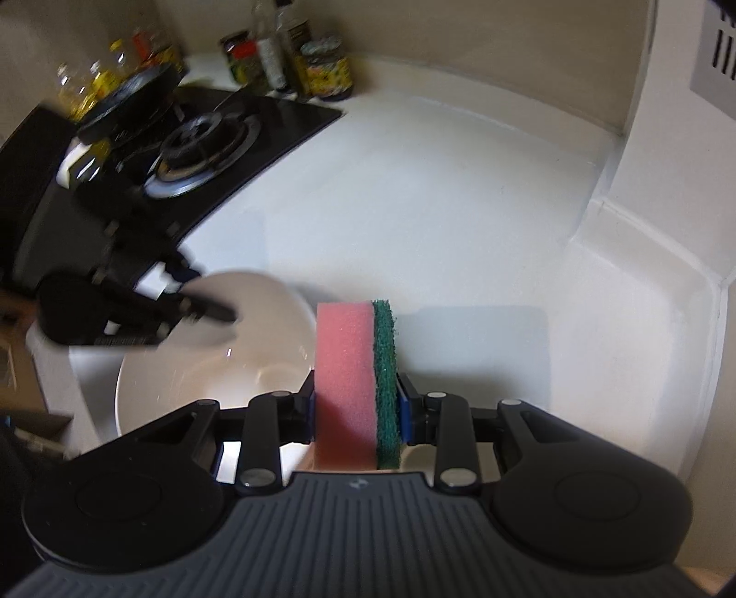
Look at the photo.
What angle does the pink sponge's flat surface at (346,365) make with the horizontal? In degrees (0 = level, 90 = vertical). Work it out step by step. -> Normal (right, down, forward): x=-0.01, y=-0.44, z=-0.90
Up: x=-0.15, y=-0.51, z=-0.85
Result: 9 degrees.
